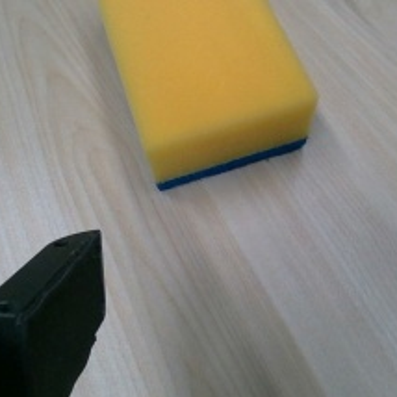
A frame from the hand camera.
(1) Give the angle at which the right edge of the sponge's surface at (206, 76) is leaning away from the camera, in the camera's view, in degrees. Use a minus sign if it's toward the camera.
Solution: -3
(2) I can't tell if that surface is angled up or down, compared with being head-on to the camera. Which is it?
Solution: up
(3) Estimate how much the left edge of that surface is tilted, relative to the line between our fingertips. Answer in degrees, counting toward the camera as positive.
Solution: -1
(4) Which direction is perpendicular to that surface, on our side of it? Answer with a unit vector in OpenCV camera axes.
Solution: x=-0.06, y=-0.40, z=-0.92
